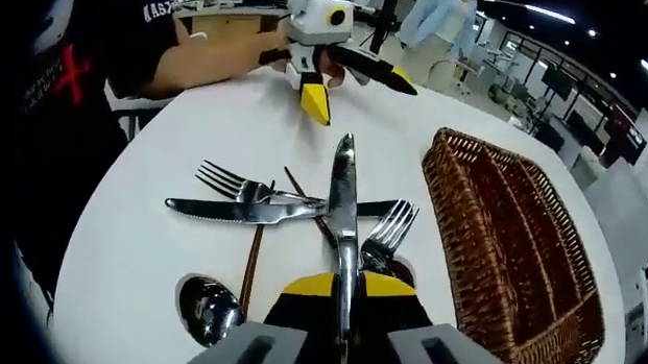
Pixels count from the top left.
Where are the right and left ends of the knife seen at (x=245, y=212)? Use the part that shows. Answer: (x=327, y=212) and (x=165, y=207)
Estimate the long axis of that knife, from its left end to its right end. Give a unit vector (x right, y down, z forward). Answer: (0.99, 0.01, 0.15)
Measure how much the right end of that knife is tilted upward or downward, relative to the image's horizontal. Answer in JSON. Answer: {"direction": "down", "degrees": 2}
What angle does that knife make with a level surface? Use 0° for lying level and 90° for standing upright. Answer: 0°
